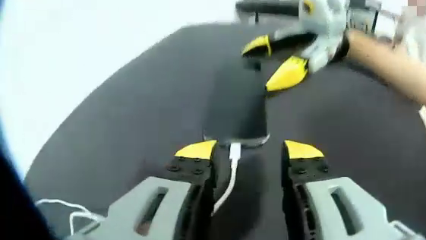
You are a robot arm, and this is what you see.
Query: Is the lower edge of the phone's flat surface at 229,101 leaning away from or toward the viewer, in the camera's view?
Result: toward
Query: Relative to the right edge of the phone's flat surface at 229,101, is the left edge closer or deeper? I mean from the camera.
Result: deeper
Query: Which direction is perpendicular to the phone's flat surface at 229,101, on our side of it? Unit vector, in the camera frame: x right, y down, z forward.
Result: (-0.19, -0.64, -0.74)
